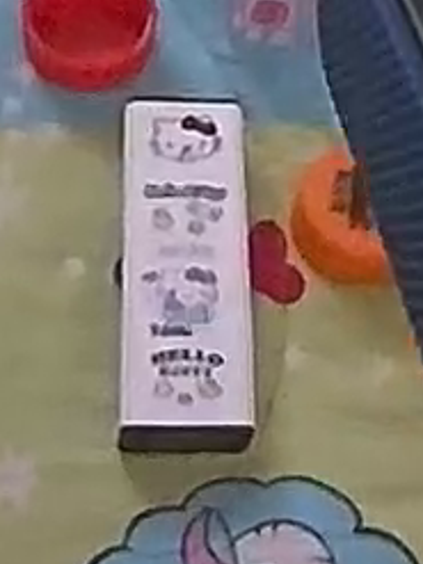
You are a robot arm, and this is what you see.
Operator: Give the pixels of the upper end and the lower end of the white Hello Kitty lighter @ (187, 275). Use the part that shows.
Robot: (183, 99) and (188, 451)
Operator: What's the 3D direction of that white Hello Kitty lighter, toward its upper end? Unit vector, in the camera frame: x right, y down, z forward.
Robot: x=-0.03, y=-0.89, z=0.45
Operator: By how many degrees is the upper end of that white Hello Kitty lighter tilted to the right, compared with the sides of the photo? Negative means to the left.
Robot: -1
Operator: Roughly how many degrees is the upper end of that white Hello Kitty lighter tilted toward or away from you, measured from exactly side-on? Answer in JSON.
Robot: {"direction": "away", "degrees": 28}
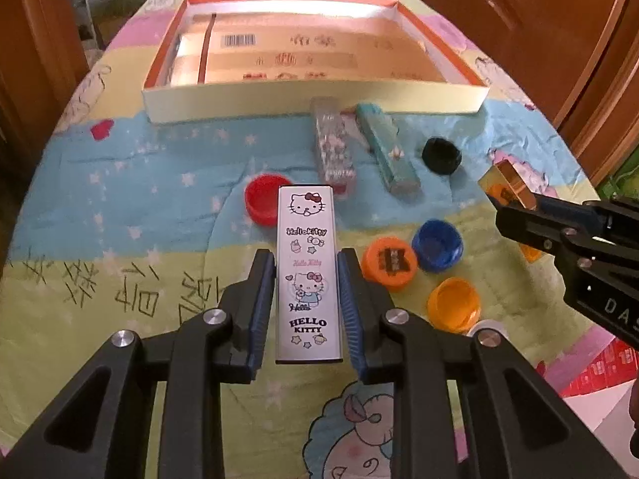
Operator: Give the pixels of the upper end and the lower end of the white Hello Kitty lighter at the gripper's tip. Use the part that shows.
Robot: (303, 185) and (307, 363)
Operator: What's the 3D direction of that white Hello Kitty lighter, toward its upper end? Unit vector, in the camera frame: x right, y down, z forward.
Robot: x=-0.04, y=-0.87, z=0.48
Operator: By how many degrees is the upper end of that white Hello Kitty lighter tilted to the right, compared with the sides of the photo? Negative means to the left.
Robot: -1
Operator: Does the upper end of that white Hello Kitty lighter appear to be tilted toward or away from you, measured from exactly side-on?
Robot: away
